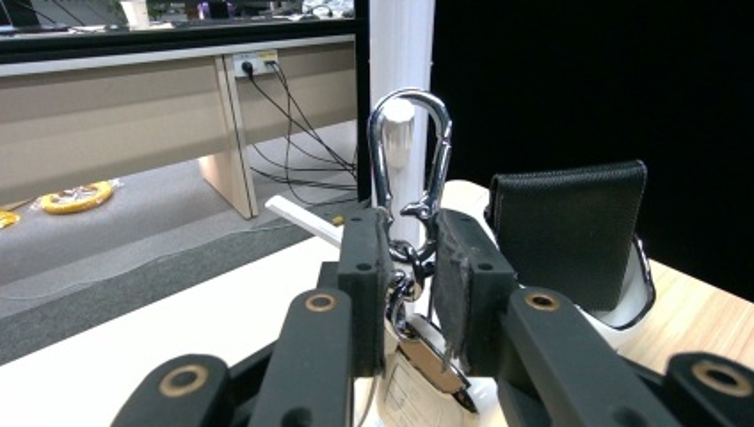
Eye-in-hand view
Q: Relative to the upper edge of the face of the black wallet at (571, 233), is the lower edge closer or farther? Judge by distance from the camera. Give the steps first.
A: Normal (right, down, forward): x=0.09, y=0.37, z=-0.92
Result: farther
